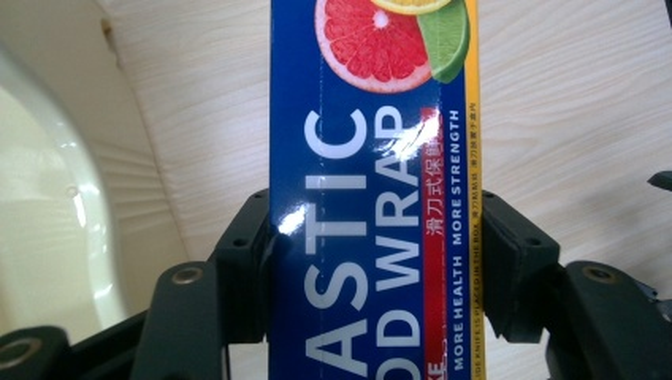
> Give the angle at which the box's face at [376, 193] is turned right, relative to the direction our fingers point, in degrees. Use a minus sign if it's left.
1
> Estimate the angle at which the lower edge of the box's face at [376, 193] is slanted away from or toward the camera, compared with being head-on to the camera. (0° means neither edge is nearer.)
Toward the camera by 3 deg.
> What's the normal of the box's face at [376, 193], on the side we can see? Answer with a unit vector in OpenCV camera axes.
(0.01, -0.07, -1.00)
